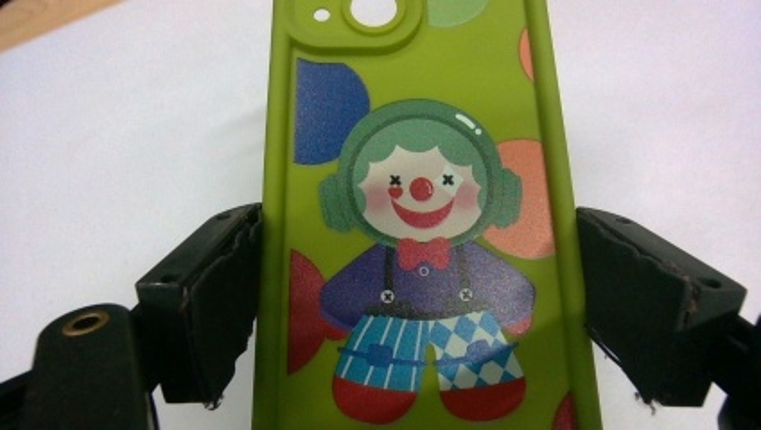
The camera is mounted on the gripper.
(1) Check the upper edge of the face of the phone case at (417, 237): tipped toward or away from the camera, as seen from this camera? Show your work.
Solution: Normal (right, down, forward): (0.01, -0.21, -0.98)
Result: away
